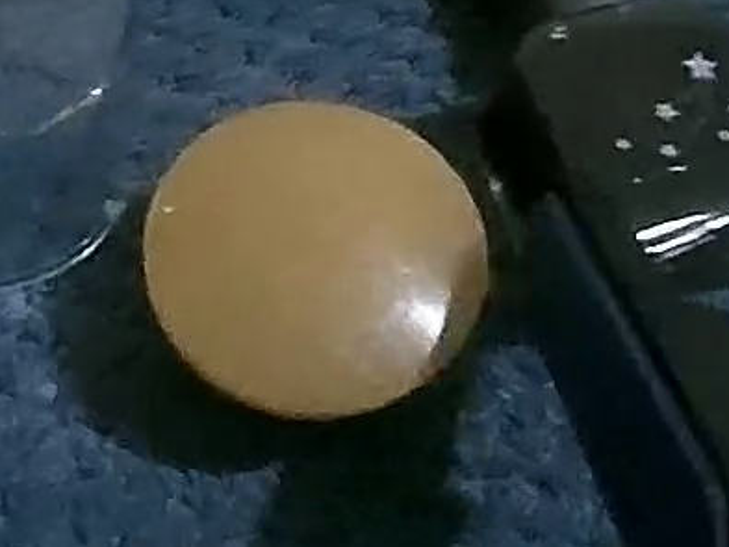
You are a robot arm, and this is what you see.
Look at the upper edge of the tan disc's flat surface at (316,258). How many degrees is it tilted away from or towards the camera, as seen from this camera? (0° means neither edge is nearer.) 22 degrees away from the camera
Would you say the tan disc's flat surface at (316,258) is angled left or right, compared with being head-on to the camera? Right
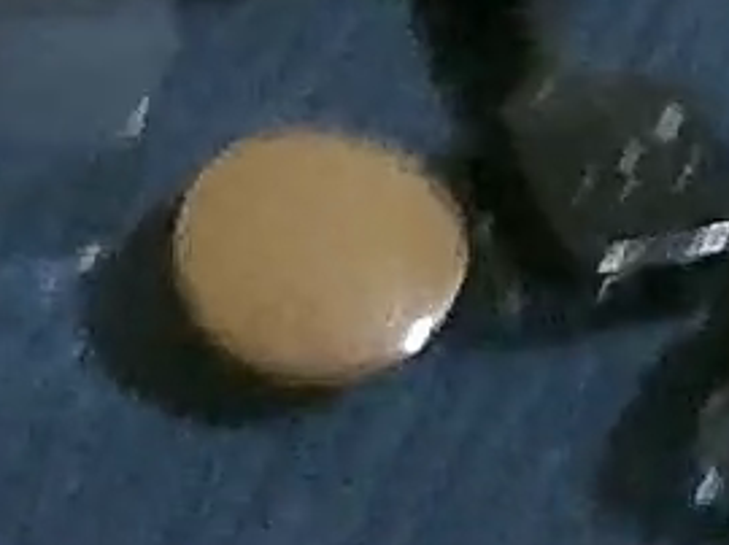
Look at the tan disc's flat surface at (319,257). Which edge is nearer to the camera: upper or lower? The lower edge
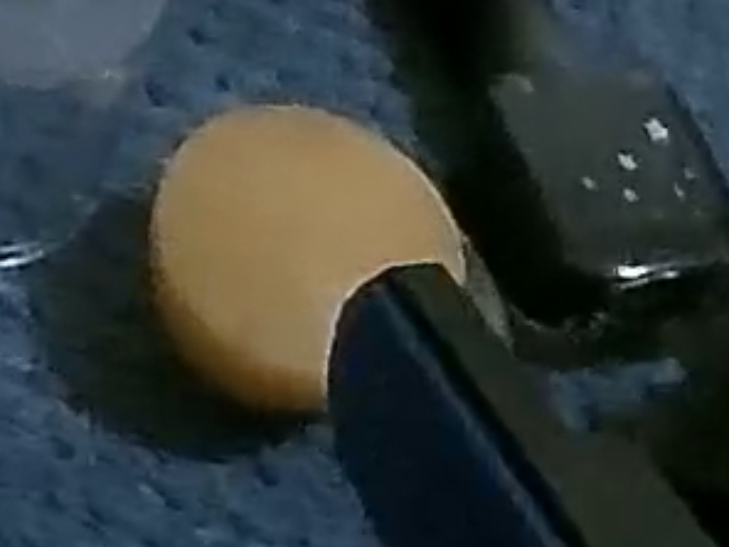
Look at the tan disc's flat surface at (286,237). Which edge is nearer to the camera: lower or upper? The lower edge
